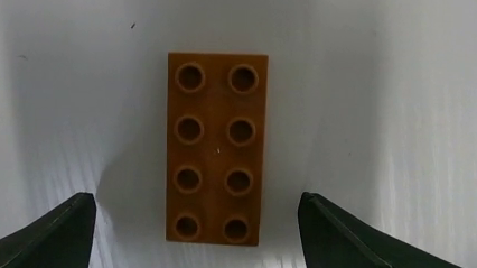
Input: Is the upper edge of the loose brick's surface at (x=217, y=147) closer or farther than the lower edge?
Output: Closer
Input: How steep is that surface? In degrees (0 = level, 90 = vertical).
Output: 2 degrees
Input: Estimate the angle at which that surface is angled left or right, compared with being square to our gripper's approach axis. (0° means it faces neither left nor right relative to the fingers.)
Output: Left by 5 degrees
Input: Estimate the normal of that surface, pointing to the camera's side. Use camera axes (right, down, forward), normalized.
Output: (0.02, 0.14, -0.99)
